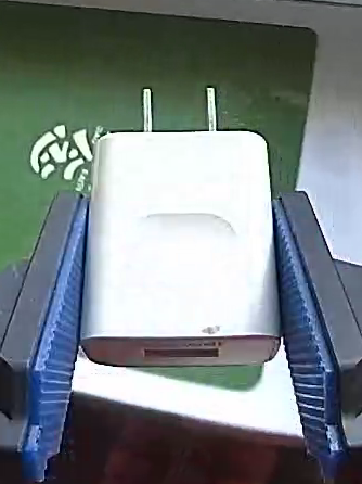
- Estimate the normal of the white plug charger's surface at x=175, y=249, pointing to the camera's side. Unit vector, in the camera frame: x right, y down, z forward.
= (-0.02, -0.37, -0.93)
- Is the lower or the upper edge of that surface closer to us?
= lower
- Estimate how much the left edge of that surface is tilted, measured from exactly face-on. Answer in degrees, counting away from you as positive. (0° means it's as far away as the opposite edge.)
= 2
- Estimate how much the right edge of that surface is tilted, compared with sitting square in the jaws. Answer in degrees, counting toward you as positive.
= 2
